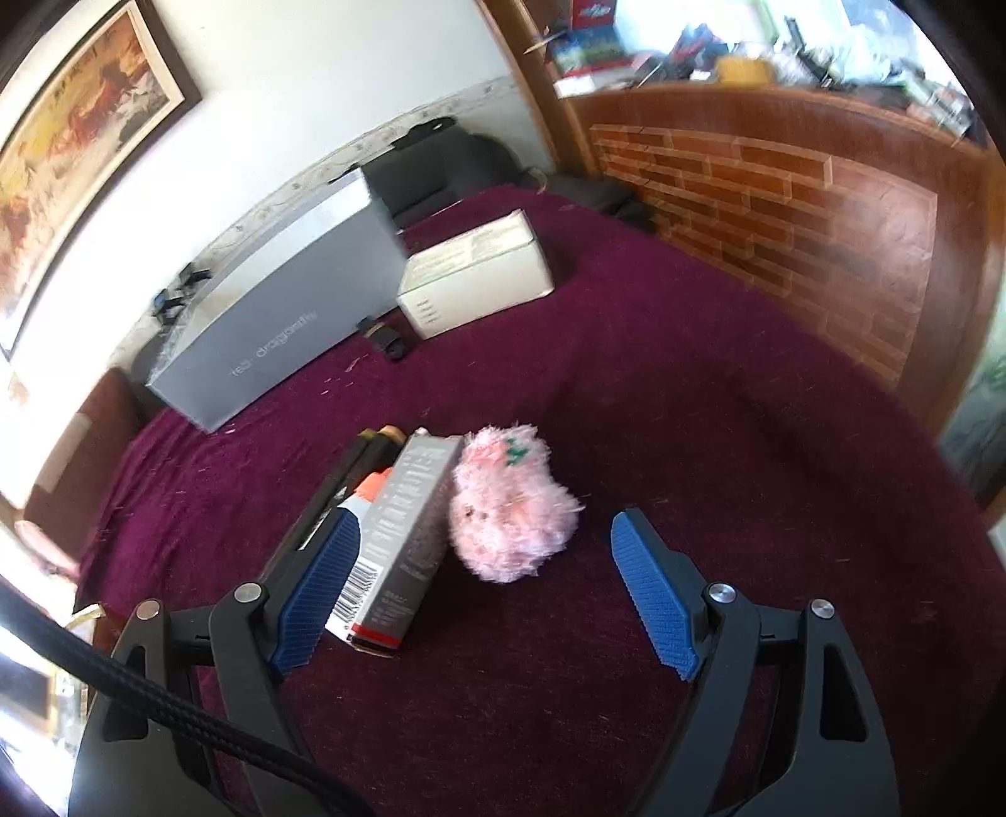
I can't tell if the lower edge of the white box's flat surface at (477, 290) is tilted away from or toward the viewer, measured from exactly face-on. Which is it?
Away
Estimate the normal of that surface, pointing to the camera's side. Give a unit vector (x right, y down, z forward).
x=0.05, y=0.64, z=-0.76
